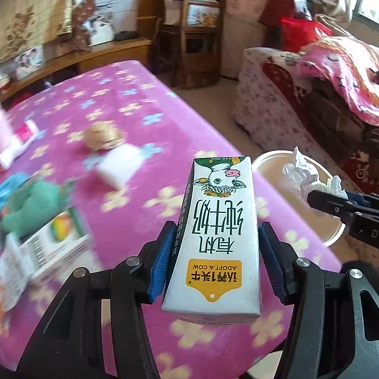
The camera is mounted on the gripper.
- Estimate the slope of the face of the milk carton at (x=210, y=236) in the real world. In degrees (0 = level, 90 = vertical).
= 10 deg.
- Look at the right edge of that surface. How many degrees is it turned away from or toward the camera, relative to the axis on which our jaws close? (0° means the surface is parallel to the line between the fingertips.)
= Toward by 2 deg.
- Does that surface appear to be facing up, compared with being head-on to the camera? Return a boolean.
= True
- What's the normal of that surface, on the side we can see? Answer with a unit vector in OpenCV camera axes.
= [-0.13, -0.61, -0.78]
